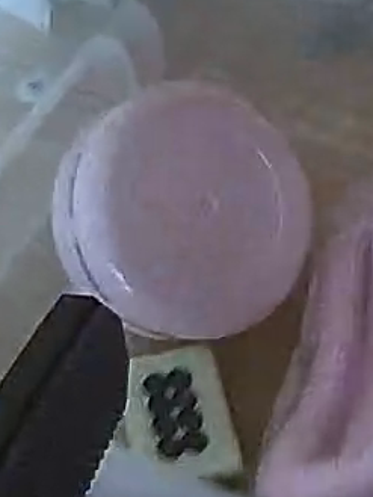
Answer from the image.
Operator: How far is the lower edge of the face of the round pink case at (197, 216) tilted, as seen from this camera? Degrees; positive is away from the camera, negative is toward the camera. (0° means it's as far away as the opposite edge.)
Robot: 3
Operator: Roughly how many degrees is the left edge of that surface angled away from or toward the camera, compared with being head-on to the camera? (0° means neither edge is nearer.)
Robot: 25° toward
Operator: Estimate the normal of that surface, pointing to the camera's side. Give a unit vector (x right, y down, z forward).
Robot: (0.41, 0.08, -0.91)
